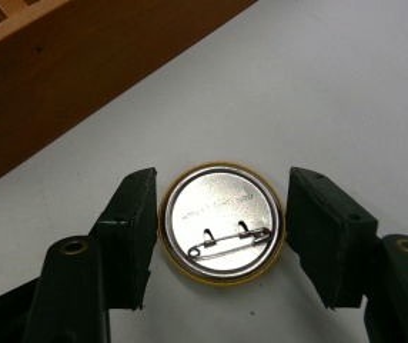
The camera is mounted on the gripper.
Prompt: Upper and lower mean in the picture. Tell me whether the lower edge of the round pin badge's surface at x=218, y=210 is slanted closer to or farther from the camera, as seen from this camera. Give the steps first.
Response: Normal (right, down, forward): (0.00, -0.37, -0.93)
Result: Closer

